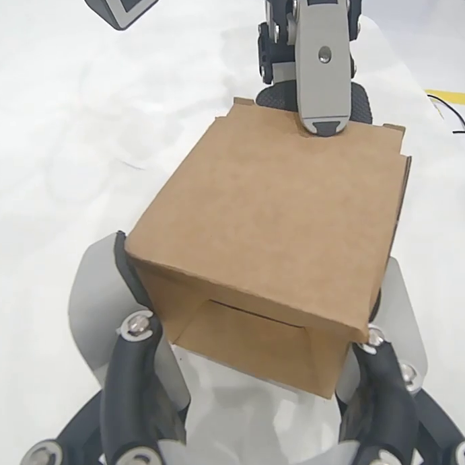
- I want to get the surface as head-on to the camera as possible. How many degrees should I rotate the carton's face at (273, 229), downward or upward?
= Turn it 41° down
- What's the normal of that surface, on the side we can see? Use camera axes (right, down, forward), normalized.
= [-0.08, -0.64, -0.76]
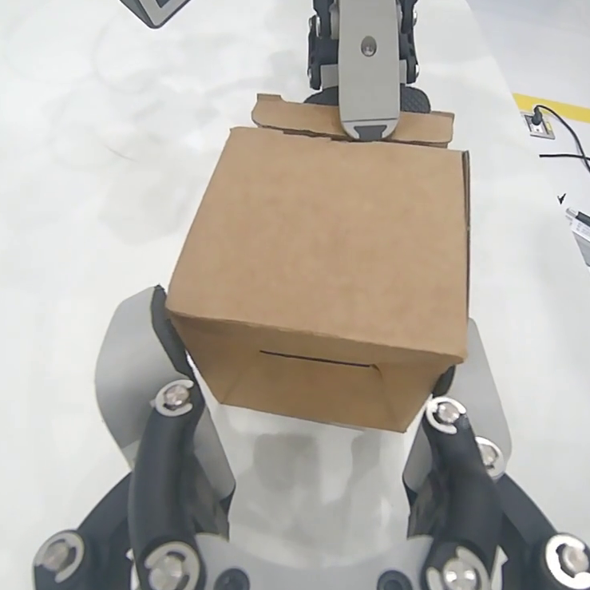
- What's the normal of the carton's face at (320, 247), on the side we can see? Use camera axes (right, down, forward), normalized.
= [-0.03, -0.49, -0.87]
